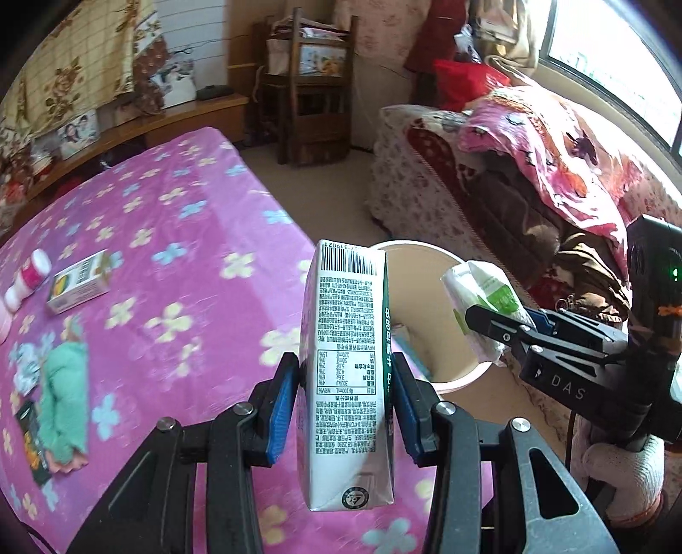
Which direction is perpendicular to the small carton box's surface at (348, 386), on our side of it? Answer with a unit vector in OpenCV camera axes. [0.20, -0.45, -0.87]
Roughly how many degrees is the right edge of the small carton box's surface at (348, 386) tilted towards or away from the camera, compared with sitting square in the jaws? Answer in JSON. {"direction": "away", "degrees": 10}
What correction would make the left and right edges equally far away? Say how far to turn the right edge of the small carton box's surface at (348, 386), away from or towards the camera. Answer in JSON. {"turn": "towards", "degrees": 13}
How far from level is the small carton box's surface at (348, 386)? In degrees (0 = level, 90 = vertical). 14°.
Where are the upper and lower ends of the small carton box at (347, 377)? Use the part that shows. (347, 240) and (345, 511)
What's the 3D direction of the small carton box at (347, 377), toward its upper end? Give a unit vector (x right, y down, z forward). [0.01, -0.89, 0.46]
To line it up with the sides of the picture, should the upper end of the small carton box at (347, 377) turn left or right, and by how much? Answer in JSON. {"turn": "none", "degrees": 0}
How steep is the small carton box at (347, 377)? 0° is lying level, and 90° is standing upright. 14°.
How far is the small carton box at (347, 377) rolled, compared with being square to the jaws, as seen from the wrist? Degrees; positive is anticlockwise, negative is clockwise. -1
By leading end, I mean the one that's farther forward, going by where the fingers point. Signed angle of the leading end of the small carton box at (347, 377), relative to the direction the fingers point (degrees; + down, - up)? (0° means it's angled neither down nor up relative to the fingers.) -51
